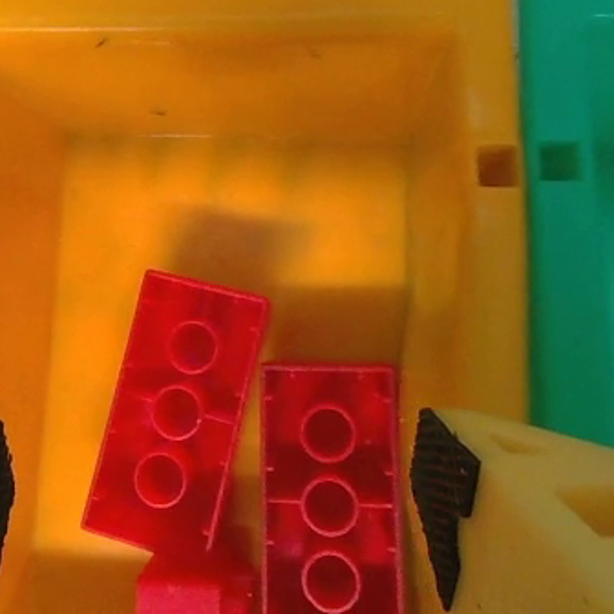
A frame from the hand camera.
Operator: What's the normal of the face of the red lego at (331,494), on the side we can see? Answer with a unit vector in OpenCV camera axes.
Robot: (-0.03, -0.05, -1.00)
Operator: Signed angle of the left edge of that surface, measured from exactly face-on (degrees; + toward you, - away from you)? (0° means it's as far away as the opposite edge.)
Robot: 0
